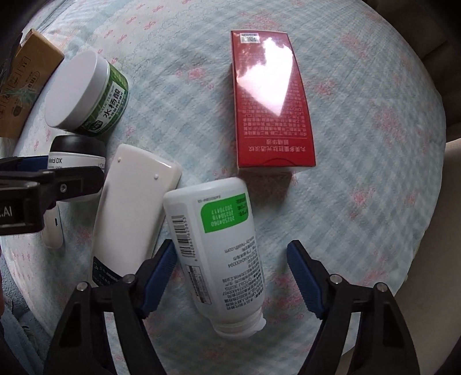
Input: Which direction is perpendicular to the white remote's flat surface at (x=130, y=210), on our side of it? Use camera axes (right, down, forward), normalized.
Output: x=0.00, y=-0.03, z=-1.00
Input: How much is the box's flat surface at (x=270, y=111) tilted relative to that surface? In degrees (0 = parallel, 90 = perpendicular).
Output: 2 degrees
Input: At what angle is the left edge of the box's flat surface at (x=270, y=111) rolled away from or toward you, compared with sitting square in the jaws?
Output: toward by 1 degree
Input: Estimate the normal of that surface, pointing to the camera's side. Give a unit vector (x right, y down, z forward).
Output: x=0.02, y=0.00, z=-1.00
